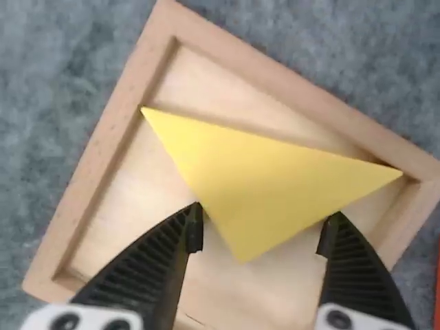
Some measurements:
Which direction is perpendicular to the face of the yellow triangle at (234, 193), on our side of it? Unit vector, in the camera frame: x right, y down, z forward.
[-0.20, 0.23, -0.95]

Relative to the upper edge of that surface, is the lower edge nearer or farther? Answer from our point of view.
farther

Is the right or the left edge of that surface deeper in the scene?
left

